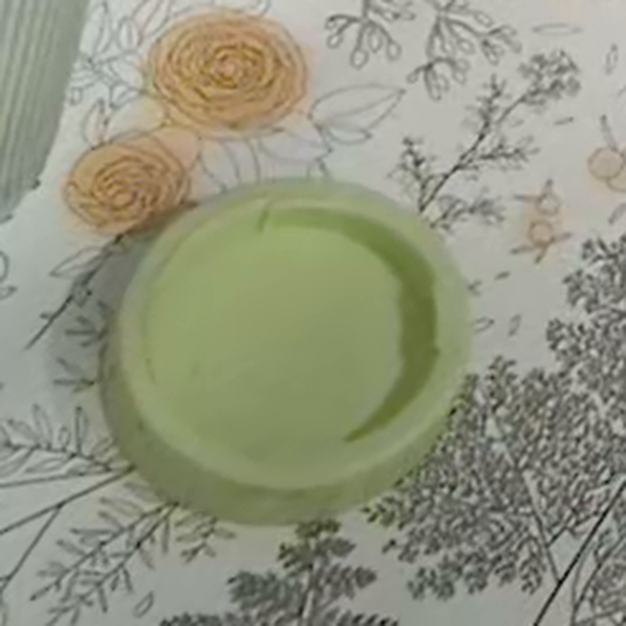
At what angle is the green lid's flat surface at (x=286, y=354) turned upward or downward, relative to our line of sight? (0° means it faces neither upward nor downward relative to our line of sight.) up by 31 degrees
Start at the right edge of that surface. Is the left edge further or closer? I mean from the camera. closer
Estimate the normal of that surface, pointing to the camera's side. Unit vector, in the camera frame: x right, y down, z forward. x=0.22, y=-0.51, z=-0.83
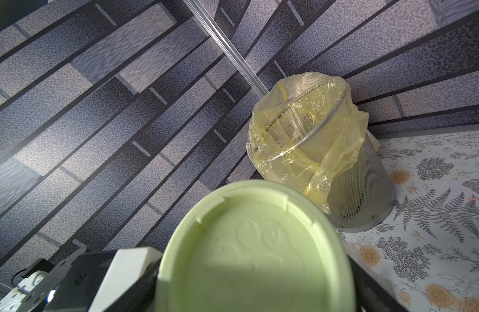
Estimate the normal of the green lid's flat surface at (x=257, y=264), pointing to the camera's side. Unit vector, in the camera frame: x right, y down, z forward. x=-0.15, y=-0.45, z=-0.88
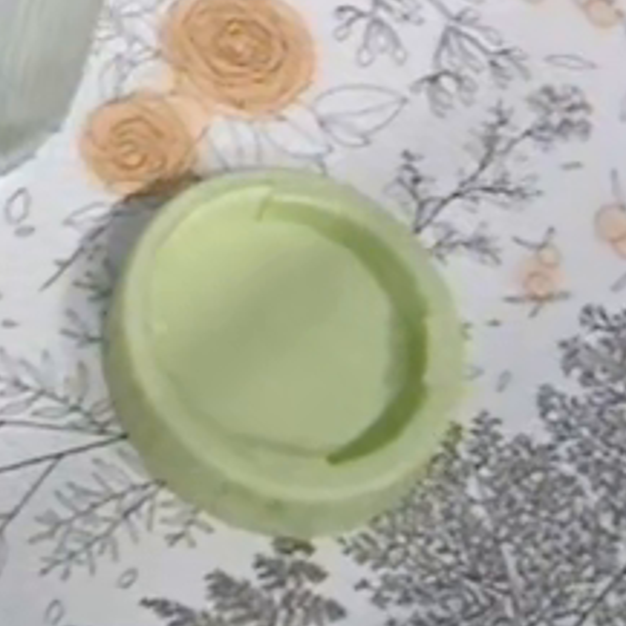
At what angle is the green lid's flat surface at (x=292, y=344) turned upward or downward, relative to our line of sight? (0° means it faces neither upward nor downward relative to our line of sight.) up by 30 degrees
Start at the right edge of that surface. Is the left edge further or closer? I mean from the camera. closer
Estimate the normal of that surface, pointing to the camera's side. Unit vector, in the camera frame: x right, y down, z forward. x=0.29, y=-0.49, z=-0.82
